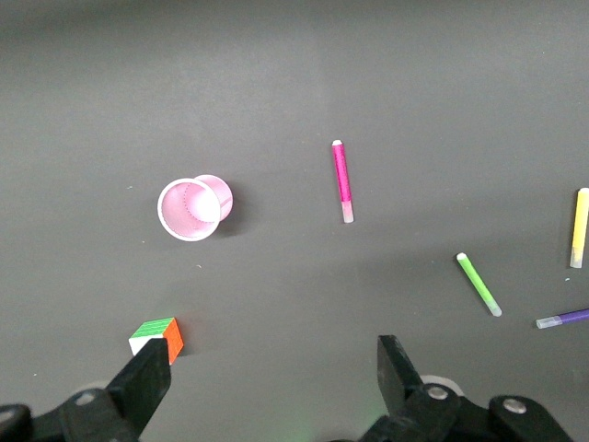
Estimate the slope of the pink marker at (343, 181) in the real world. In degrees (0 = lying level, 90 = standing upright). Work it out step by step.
Ends: lower (349, 222); upper (337, 140)
Axis, upper to lower (right, down, forward): x=0.18, y=0.96, z=0.23
Up: x=-0.05, y=0.23, z=-0.97
Result: 1°.

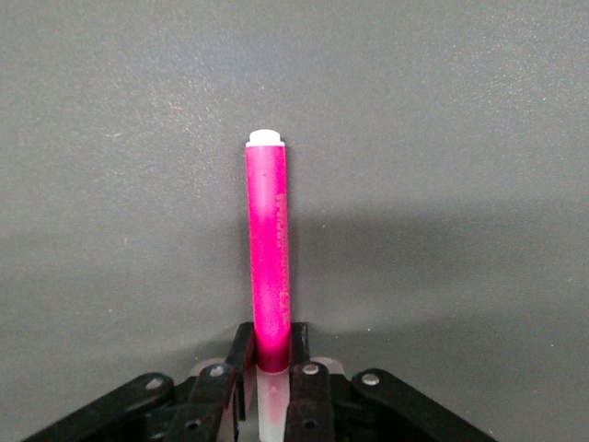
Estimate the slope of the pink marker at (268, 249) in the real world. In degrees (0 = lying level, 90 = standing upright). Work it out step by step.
Ends: lower (271, 372); upper (266, 130)
Axis, upper to lower (right, down, forward): x=0.00, y=0.99, z=0.15
Up: x=0.01, y=0.12, z=-0.99
Result: 1°.

